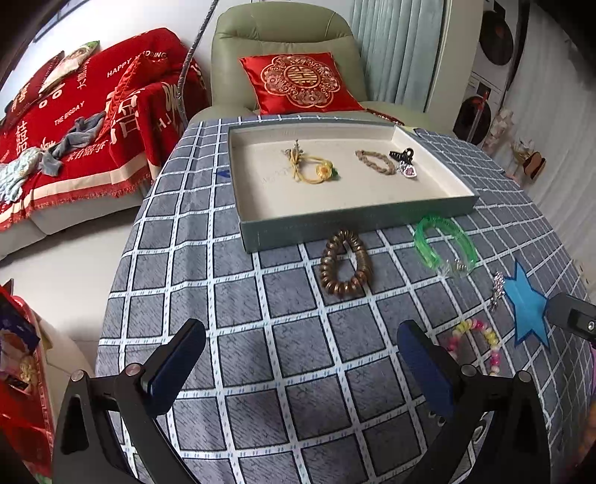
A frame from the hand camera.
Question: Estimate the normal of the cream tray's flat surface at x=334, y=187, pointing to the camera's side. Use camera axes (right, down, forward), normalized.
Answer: x=0.06, y=-0.65, z=-0.75

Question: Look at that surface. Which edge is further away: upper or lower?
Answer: upper

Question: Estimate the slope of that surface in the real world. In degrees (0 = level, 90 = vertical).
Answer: 0 degrees

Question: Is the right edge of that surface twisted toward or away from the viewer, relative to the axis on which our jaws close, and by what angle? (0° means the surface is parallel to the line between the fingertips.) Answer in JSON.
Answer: {"direction": "away", "degrees": 3}

